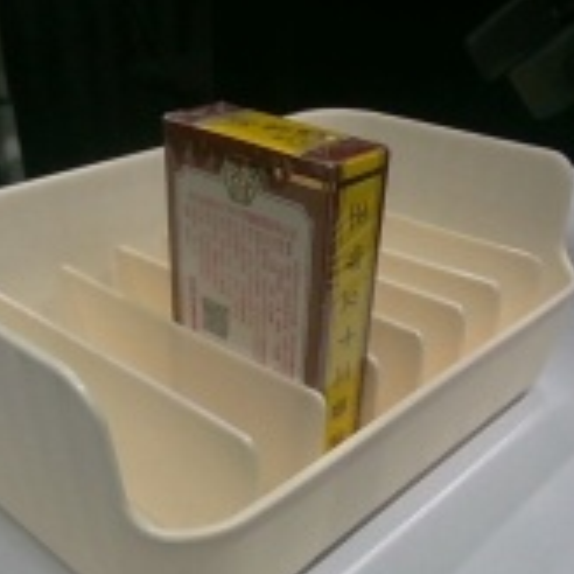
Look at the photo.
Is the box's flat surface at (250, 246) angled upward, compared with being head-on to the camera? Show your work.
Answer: Normal (right, down, forward): x=-0.66, y=0.28, z=-0.70
Result: No.
